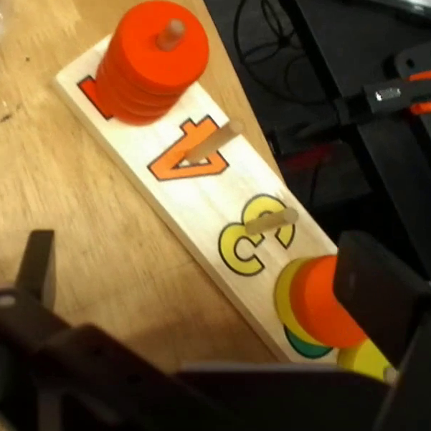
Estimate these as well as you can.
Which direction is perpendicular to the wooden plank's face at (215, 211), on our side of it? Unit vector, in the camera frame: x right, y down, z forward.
(0.41, -0.14, -0.90)

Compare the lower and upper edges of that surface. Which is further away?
the upper edge

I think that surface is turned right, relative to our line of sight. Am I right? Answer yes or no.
yes

